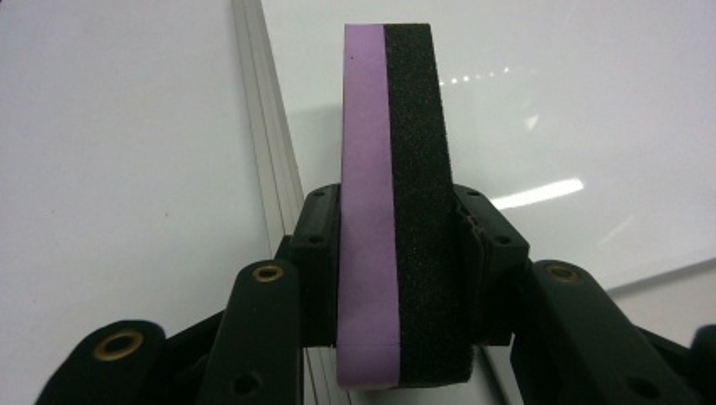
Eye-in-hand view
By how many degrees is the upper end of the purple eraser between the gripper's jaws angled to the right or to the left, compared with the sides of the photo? Left by 1°
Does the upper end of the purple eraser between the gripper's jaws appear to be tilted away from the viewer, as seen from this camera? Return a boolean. True
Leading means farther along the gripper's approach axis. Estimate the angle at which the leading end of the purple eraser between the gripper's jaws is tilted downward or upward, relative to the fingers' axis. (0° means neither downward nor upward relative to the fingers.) Up by 50°
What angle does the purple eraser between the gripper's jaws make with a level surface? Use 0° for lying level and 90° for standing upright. 4°
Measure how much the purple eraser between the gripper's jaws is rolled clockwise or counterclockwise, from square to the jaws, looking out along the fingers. 0°
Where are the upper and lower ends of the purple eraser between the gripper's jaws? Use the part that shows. x=366, y=25 and x=370, y=388
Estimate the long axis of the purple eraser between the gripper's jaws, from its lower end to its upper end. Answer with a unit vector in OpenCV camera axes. (0.00, -0.92, 0.39)
